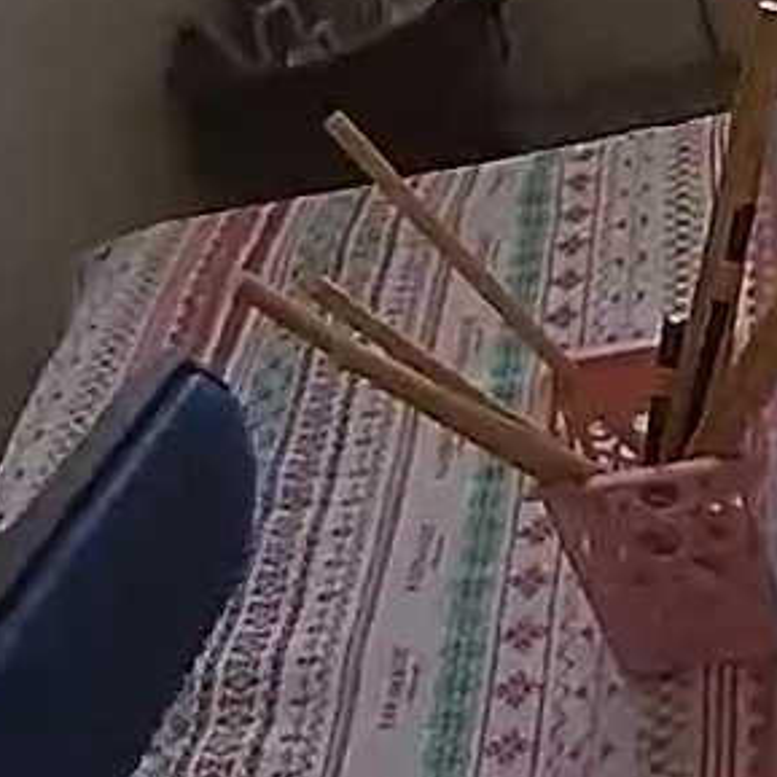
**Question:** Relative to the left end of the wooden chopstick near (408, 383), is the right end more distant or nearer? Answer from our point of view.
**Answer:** More distant.

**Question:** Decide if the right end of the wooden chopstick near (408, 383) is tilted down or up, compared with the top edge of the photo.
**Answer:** Down.

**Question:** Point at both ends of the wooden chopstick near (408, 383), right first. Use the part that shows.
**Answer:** (586, 476) and (232, 284)

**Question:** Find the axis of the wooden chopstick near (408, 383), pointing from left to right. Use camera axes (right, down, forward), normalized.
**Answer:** [0.79, 0.42, 0.44]

